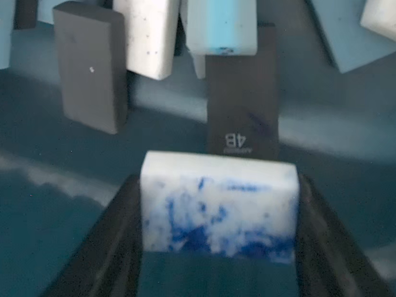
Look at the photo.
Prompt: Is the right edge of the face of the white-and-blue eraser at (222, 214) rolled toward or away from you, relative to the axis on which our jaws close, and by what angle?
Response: 2 degrees toward

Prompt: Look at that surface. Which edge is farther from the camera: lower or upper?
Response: Lower

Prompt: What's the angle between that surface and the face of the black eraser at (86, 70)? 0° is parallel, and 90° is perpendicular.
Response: 17 degrees

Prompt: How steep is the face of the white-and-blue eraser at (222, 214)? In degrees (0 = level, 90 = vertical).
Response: 4 degrees

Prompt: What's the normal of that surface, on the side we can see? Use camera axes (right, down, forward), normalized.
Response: [-0.11, 0.43, -0.90]

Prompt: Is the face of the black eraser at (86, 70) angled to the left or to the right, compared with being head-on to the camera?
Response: Left

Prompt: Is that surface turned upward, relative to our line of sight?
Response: Nope

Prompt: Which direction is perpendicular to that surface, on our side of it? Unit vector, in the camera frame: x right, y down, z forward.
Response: [-0.26, 0.63, -0.73]

